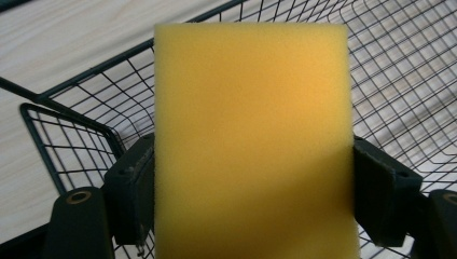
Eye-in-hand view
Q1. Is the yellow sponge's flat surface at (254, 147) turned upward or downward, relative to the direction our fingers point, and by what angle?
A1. 19 degrees up.

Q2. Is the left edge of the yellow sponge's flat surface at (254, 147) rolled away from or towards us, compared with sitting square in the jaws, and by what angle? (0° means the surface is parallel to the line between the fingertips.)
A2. 3 degrees towards.

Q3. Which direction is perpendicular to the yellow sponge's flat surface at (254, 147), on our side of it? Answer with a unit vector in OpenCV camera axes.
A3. x=0.05, y=-0.01, z=-1.00

